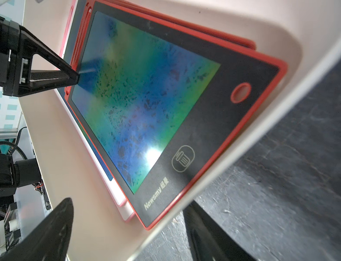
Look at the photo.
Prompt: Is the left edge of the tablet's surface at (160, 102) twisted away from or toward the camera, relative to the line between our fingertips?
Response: away

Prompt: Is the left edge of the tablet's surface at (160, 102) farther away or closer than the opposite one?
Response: farther away

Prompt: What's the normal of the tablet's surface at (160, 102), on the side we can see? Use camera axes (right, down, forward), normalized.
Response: x=-0.51, y=0.05, z=-0.86

